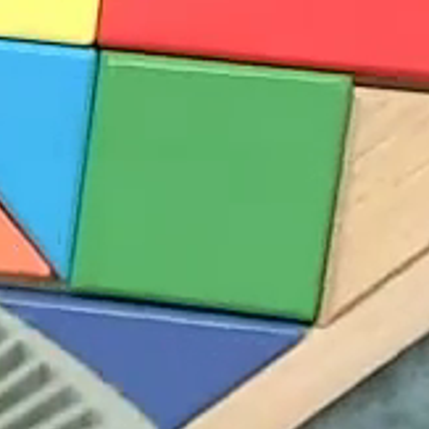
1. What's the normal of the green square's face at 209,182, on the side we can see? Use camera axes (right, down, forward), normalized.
[0.22, 0.12, -0.97]
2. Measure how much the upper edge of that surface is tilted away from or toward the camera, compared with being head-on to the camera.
5° toward.
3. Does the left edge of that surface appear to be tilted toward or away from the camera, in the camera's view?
Toward.
